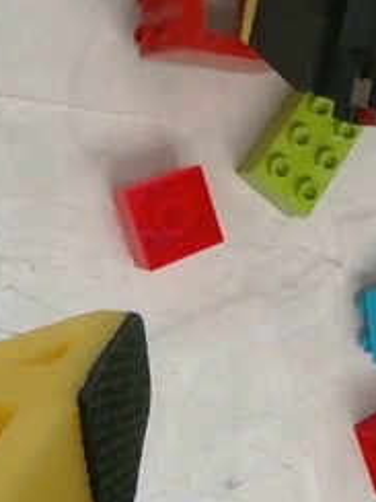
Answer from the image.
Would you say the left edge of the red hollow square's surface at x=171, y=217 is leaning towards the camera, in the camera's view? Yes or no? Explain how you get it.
Normal (right, down, forward): [0.38, 0.09, -0.92]
Result: yes

